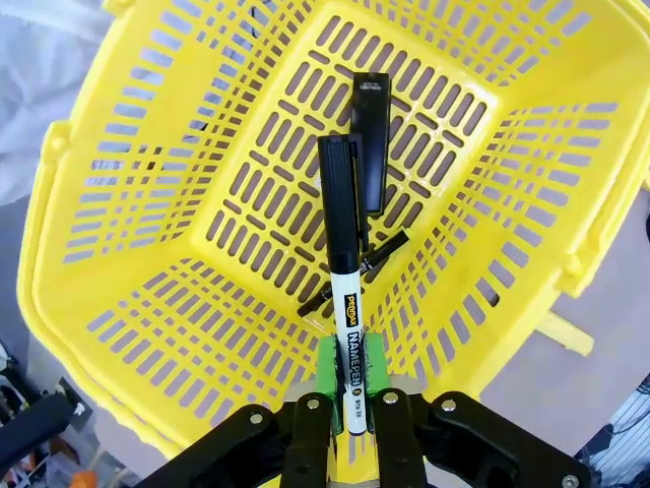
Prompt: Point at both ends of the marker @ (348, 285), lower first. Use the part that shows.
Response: (353, 434) and (340, 135)

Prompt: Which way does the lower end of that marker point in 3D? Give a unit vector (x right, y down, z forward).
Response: x=0.06, y=0.96, z=0.26

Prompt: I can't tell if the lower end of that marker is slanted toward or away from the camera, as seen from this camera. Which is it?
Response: away

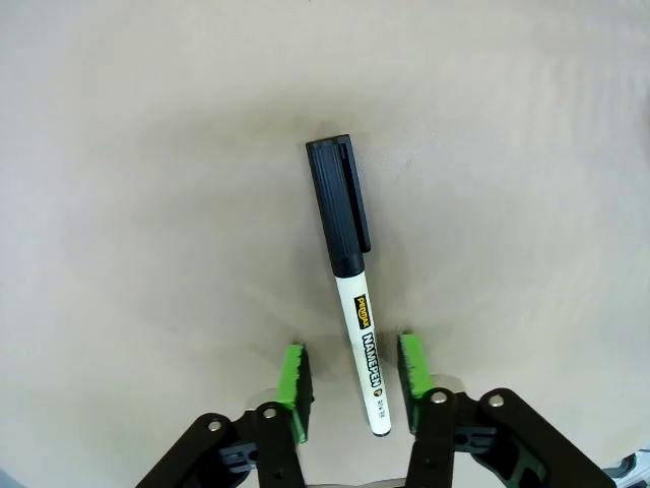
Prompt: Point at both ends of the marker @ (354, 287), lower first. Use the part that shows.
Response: (378, 436) and (327, 138)

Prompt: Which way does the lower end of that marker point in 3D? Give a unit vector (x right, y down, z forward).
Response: x=0.19, y=0.94, z=0.30

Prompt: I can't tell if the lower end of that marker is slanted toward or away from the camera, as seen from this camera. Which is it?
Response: away

